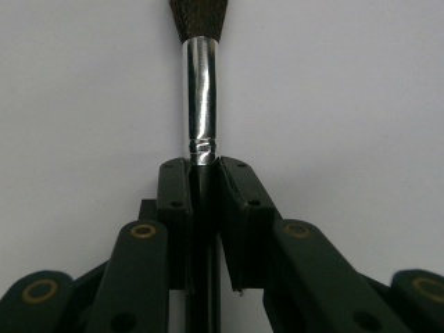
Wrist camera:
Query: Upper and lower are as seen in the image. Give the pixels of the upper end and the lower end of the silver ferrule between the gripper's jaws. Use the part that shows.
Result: x=199, y=36 and x=202, y=164
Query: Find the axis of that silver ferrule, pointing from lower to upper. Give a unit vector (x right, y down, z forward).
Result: (-0.03, -0.99, 0.10)
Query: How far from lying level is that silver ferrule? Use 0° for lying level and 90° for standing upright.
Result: 2°
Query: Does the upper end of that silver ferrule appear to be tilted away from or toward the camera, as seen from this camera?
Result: away
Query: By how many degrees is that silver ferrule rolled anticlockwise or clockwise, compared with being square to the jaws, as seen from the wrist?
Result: 1° anticlockwise
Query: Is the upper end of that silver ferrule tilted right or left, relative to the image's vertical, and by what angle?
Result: 1° left
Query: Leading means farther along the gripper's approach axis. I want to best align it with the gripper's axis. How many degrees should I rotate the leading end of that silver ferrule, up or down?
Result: turn it 65° down
